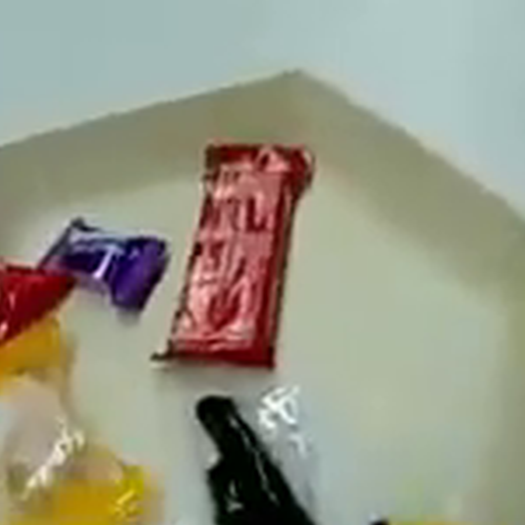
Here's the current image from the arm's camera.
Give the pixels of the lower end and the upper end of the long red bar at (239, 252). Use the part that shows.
(218, 369) and (260, 136)
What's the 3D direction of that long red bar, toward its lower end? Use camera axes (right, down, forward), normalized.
[-0.13, 0.84, -0.53]
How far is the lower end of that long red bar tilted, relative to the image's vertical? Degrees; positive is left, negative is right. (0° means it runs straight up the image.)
10
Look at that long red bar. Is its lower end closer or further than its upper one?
closer
